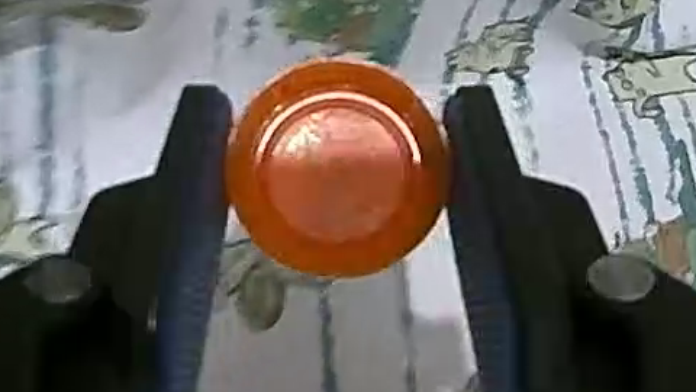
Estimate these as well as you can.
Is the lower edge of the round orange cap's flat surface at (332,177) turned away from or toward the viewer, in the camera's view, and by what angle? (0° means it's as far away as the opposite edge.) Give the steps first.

Normal (right, down, forward): x=-0.04, y=0.16, z=-0.99
Result: 8 degrees away from the viewer

